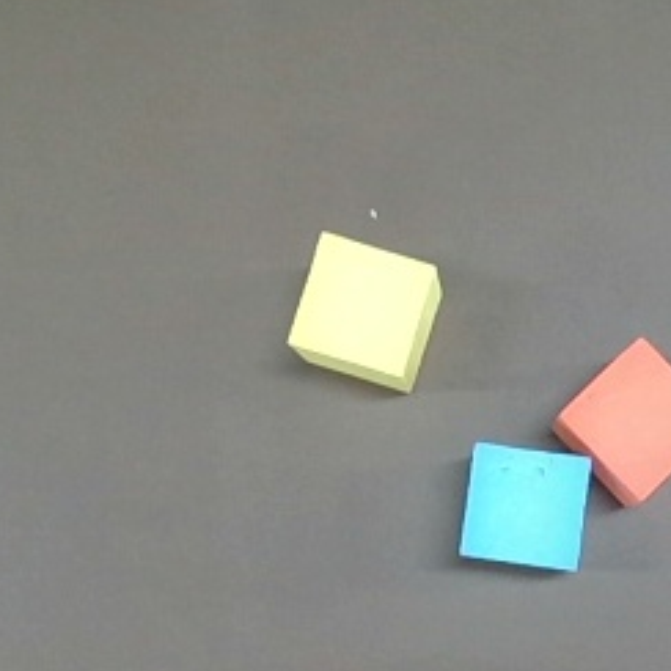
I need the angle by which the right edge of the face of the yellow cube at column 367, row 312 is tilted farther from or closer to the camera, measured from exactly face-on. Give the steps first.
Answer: Normal (right, down, forward): [-0.15, -0.19, -0.97]
Result: closer by 7 deg
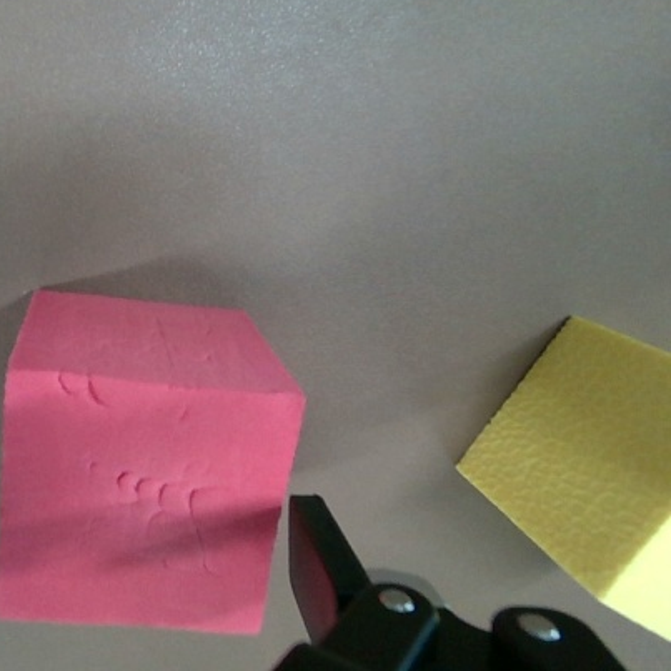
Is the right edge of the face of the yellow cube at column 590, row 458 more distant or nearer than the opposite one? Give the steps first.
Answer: Normal (right, down, forward): [-0.73, -0.46, -0.50]
Result: nearer
